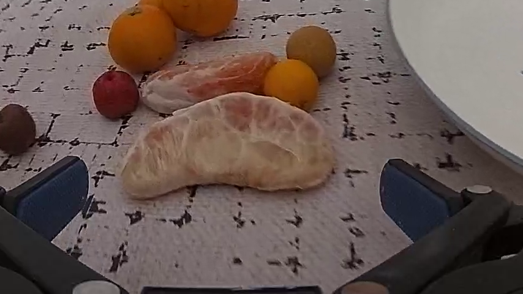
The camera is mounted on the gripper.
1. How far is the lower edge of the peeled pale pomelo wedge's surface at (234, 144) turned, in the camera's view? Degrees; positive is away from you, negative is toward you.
-25
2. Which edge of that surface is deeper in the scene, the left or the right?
the left edge
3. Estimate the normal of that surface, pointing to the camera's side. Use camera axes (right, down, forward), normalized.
[-0.13, -0.41, -0.90]
